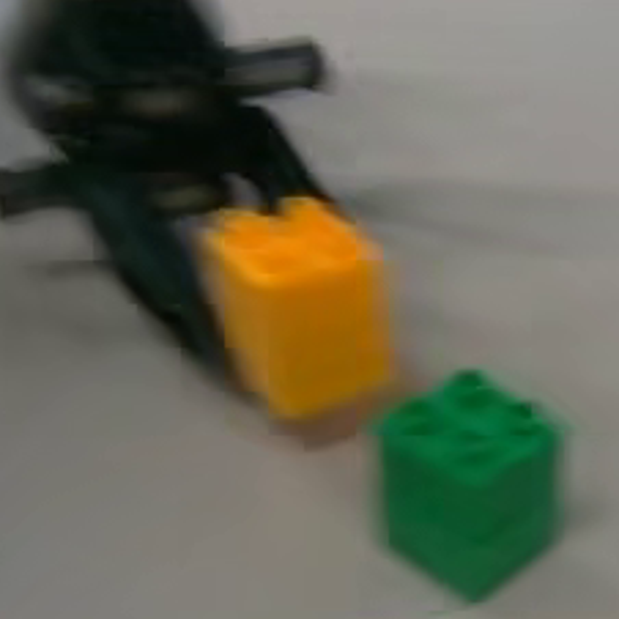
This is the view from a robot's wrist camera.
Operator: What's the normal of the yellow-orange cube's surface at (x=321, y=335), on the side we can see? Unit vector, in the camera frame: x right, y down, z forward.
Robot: (0.44, 0.47, -0.77)
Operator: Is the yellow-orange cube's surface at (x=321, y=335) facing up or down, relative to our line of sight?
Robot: down
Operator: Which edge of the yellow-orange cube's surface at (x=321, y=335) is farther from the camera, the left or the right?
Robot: right
